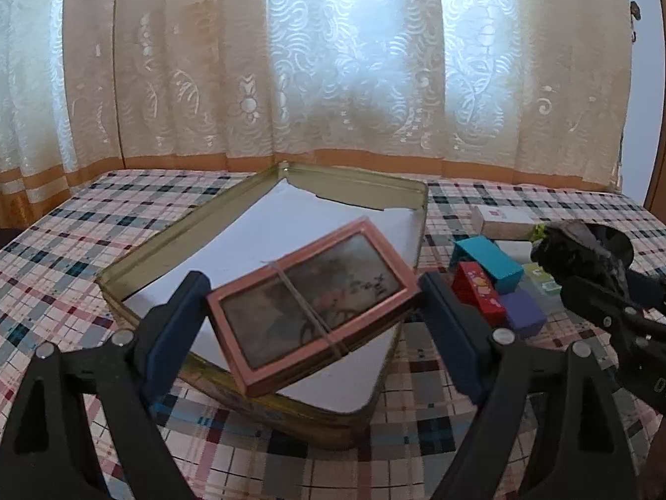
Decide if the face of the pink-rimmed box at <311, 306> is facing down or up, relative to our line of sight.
Up.
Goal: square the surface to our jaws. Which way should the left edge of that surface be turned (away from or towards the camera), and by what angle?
Turn it 2 deg towards the camera.
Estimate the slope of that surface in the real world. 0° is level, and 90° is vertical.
27 deg.
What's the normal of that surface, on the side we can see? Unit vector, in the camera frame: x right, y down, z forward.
x=0.04, y=-0.48, z=-0.88
